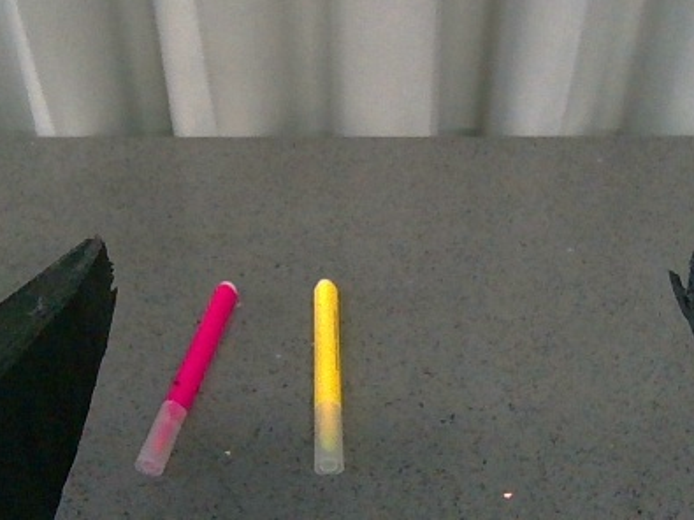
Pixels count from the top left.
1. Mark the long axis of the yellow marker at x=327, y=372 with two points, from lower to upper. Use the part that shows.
x=329, y=473 and x=324, y=280
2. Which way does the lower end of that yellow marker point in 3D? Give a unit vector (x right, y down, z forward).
x=0.04, y=0.70, z=-0.71
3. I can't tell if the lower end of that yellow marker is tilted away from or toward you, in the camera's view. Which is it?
toward
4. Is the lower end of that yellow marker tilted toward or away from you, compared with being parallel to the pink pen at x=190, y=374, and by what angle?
0 degrees
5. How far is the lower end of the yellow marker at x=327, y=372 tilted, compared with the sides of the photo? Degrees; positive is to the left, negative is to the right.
-1
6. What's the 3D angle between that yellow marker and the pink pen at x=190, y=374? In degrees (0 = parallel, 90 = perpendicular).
14 degrees
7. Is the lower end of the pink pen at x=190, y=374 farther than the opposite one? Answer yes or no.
no
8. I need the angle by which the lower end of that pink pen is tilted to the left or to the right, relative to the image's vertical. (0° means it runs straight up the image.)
25 degrees left
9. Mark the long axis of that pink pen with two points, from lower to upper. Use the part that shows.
x=144, y=473 and x=232, y=284
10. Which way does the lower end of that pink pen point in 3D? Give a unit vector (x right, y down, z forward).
x=-0.20, y=0.67, z=-0.71
